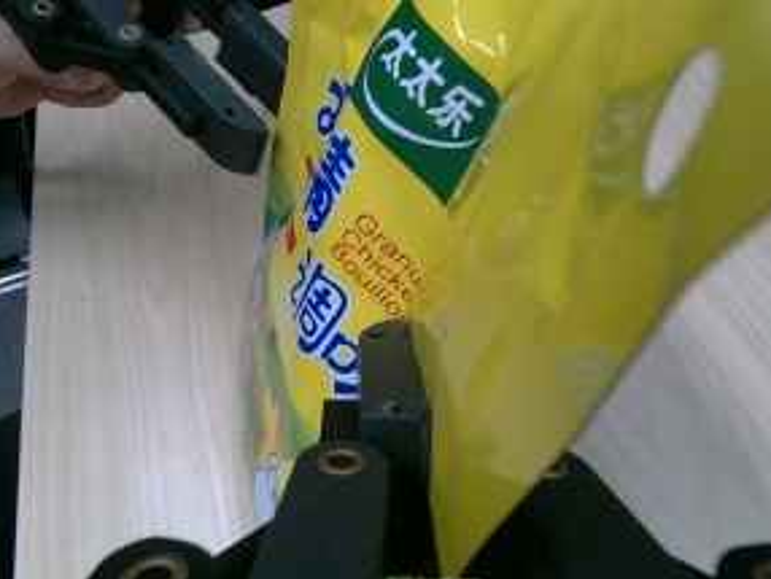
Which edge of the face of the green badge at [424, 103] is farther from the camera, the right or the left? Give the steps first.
Normal (right, down, forward): (-0.43, 0.24, -0.87)
Result: Left.

